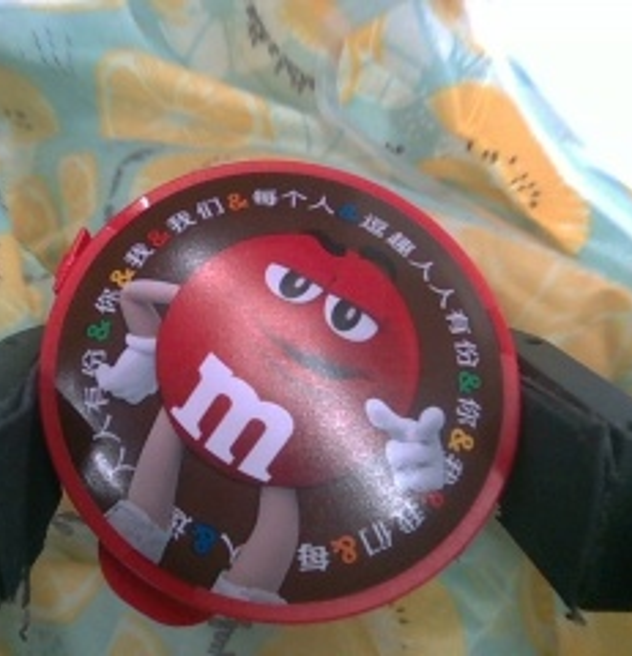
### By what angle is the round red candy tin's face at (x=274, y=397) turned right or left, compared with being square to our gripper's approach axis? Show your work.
Normal (right, down, forward): (0.16, -0.27, -0.95)
Fingers: (-0.16, -0.31, 0.94)
Result: 0°

